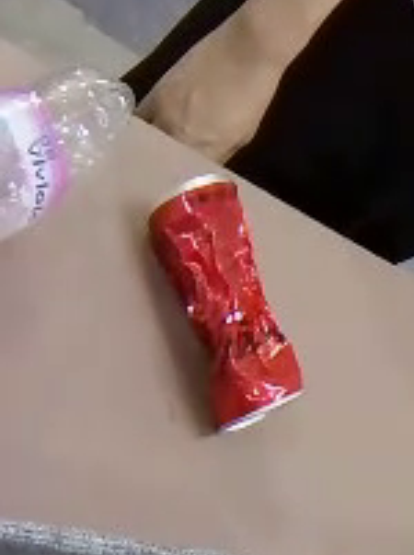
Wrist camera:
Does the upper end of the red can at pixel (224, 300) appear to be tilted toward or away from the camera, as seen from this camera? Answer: Away
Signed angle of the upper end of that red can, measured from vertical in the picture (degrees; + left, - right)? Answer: 20
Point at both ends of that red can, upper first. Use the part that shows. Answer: (185, 184) and (268, 414)
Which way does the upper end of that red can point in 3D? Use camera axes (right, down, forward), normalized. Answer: (-0.37, -0.89, 0.27)
